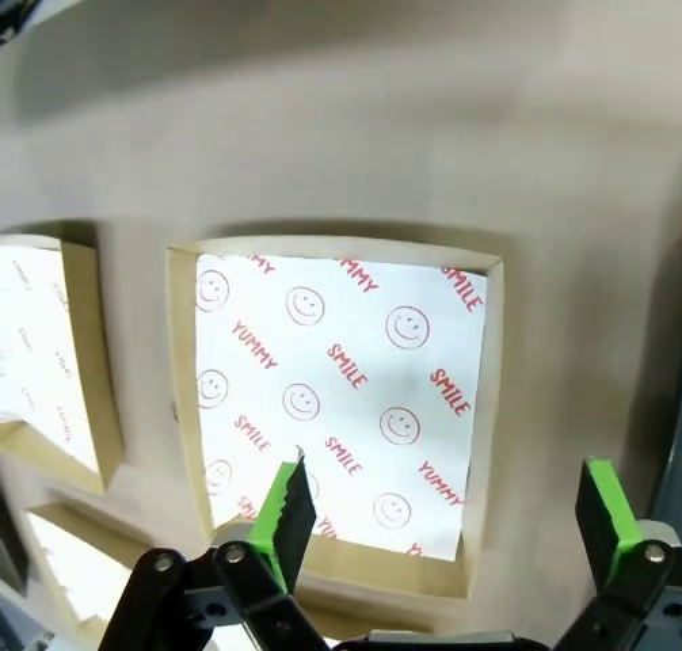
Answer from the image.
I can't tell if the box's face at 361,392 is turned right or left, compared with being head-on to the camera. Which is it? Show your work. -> Normal (right, down, forward): [-0.36, 0.22, -0.91]
Result: left
